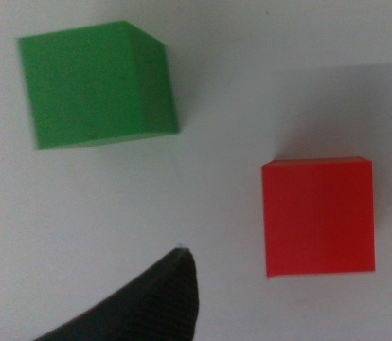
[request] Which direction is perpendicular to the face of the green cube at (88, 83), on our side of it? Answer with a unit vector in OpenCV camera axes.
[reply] x=-0.19, y=0.14, z=-0.97
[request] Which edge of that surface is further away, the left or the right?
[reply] the left edge
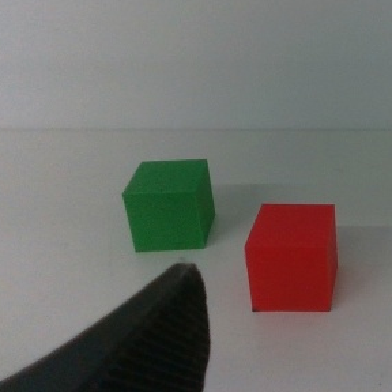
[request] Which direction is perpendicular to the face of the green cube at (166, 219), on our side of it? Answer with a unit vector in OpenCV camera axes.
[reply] x=-0.13, y=0.49, z=-0.86
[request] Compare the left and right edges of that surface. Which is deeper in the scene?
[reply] the left edge
